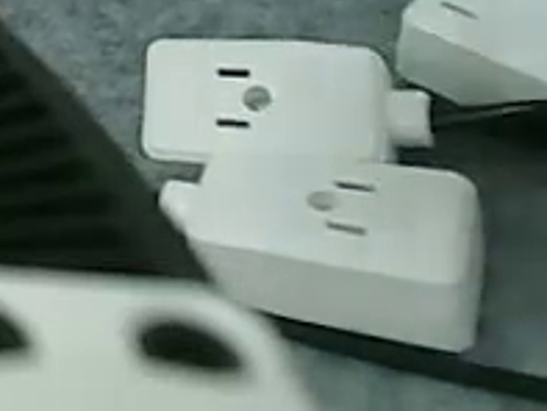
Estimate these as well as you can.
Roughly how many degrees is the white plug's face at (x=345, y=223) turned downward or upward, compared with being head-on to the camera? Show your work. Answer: Normal (right, down, forward): (-0.12, -0.67, -0.73)
Result: up by 42 degrees
